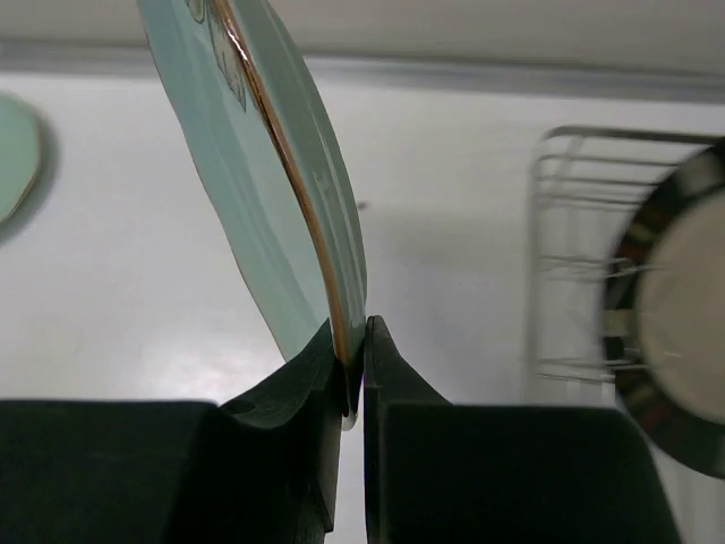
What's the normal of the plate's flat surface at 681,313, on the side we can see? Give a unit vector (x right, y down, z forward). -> [-0.81, -0.18, -0.55]
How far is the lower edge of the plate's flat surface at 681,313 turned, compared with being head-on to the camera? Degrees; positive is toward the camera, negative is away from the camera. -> 7
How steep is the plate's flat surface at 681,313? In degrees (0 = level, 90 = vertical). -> 50 degrees
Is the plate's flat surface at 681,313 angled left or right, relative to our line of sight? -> left
